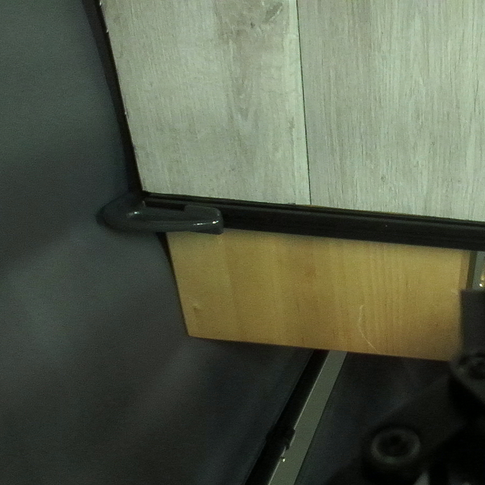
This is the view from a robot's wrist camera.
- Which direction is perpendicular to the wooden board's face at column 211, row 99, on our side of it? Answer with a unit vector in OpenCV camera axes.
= (-0.41, 0.42, -0.81)
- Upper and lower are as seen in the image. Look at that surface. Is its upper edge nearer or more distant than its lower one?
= nearer
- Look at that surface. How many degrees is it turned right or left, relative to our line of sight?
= left by 28 degrees
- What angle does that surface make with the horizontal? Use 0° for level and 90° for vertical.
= 0 degrees
